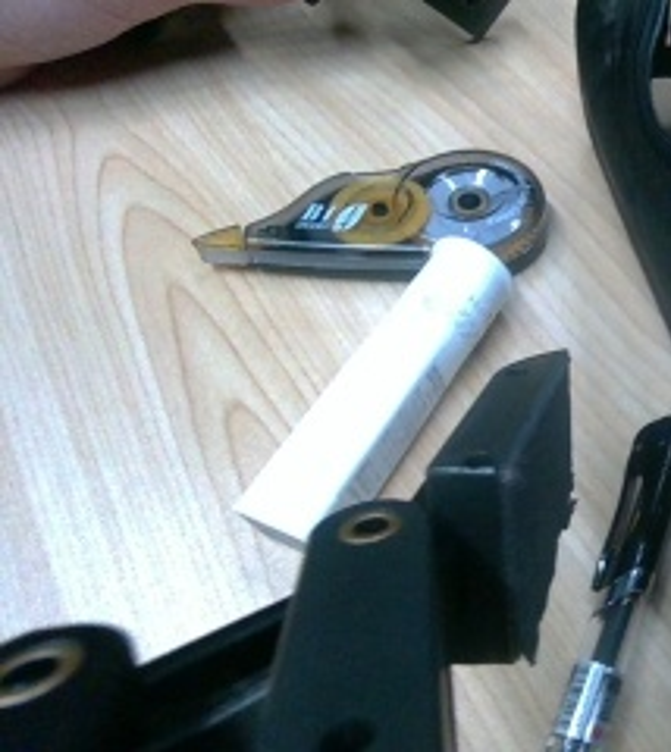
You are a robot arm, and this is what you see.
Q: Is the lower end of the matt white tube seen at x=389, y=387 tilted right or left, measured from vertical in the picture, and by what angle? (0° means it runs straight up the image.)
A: 37 degrees left
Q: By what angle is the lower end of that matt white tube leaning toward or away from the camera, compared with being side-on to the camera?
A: 19 degrees toward the camera
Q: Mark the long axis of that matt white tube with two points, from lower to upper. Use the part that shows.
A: x=278, y=538 and x=490, y=251
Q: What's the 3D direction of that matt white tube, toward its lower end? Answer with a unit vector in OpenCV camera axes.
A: [-0.56, 0.78, -0.28]
